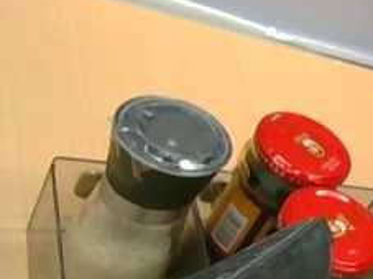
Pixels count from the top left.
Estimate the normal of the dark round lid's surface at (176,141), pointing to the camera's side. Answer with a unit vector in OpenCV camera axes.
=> [0.35, -0.62, -0.70]
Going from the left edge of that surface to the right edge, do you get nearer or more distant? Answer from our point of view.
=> more distant
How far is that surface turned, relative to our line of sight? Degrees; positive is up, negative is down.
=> 41
